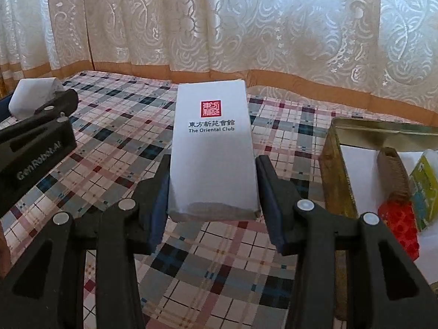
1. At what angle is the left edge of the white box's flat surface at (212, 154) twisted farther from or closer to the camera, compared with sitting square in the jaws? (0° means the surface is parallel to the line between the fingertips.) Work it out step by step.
Normal (right, down, forward): [-0.03, -0.37, -0.93]
Line between the fingertips: [1.00, 0.00, 0.02]
Result: 3° farther.
